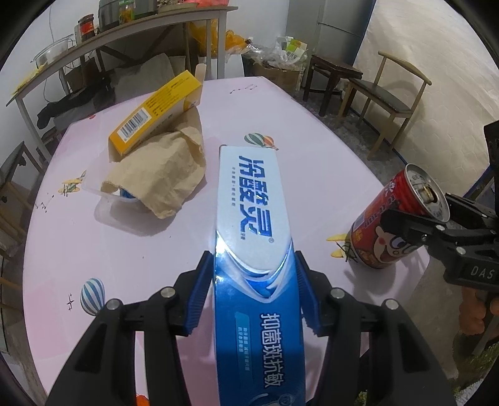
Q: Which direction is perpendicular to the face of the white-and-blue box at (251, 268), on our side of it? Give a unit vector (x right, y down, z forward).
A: [0.12, -0.55, -0.82]
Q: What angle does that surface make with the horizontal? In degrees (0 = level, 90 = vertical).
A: 4°
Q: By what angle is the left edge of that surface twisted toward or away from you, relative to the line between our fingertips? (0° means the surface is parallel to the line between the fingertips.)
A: 6° toward
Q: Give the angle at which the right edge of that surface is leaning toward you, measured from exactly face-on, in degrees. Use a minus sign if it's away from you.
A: -8
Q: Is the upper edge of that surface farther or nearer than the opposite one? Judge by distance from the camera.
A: Farther
